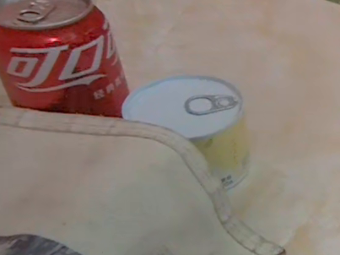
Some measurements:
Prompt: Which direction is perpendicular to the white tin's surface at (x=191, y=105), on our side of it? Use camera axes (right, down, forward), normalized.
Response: [-0.10, -0.76, -0.64]

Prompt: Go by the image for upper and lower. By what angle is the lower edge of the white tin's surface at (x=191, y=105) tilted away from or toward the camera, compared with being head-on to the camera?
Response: toward by 52°

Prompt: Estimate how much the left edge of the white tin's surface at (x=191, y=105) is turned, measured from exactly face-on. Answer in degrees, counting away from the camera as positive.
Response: 7

